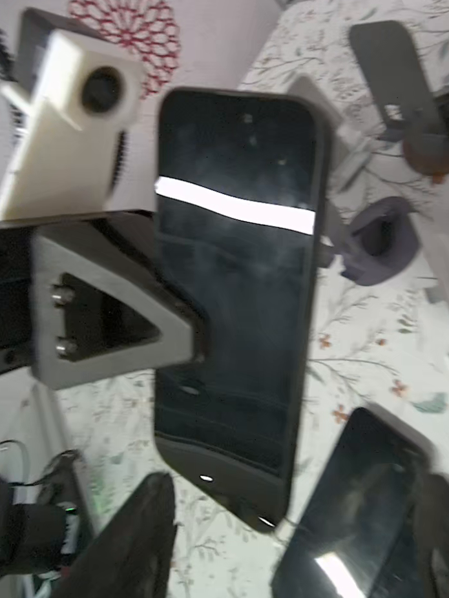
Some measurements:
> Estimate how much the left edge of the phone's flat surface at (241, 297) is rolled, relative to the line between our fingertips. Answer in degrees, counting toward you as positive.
-30
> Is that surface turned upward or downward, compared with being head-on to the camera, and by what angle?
down by 20°
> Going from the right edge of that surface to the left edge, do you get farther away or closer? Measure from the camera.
farther away
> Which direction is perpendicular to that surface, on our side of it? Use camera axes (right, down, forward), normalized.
(-0.62, 0.27, -0.74)
